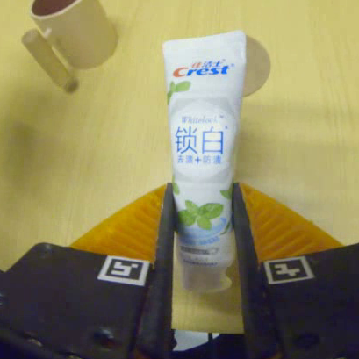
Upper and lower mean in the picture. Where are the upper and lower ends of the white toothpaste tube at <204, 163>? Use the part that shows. <205, 29> and <204, 292>
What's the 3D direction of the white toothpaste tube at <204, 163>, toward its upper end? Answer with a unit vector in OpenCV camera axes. (0.00, -0.95, -0.30)
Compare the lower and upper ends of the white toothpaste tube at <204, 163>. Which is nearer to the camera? the upper end
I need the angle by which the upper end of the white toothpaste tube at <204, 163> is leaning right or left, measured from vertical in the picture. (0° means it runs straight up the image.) 0 deg
